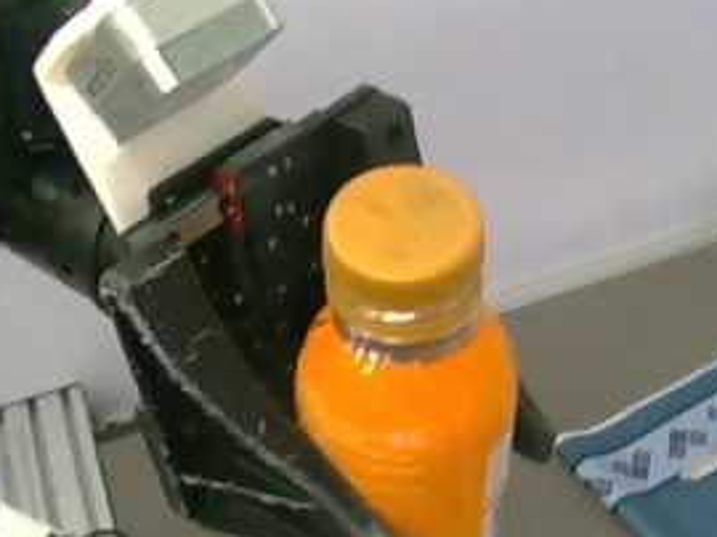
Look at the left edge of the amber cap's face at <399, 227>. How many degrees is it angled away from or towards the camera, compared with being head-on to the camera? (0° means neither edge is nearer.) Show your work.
Normal (right, down, forward): x=-0.07, y=-0.64, z=-0.76
Result: away from the camera by 3 deg

